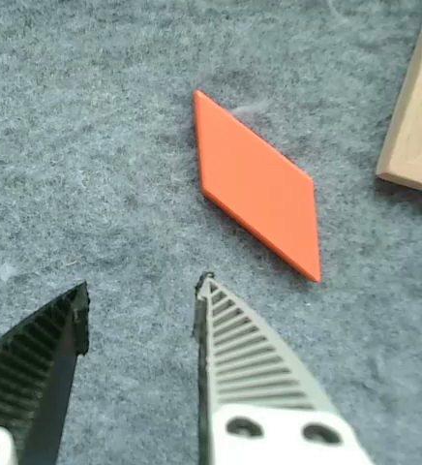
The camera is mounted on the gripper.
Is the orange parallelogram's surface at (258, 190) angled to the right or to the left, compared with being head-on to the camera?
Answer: To the right
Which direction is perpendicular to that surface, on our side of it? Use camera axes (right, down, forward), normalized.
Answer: x=0.10, y=-0.02, z=-1.00
